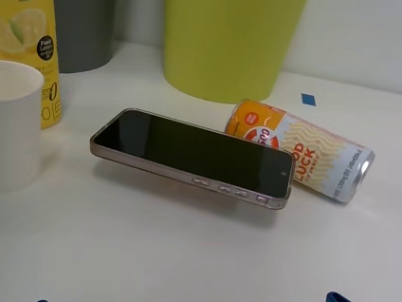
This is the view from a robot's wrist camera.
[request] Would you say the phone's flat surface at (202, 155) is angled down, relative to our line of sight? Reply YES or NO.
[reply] NO
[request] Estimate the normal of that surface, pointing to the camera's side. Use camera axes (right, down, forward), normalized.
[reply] [0.16, -0.84, -0.52]
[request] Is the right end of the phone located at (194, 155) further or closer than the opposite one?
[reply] Closer
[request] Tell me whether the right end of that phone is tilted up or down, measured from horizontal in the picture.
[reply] Down
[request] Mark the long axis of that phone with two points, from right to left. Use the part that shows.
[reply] (292, 185) and (94, 125)
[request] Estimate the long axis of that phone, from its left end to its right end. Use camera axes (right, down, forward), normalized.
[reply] [0.95, 0.28, -0.16]
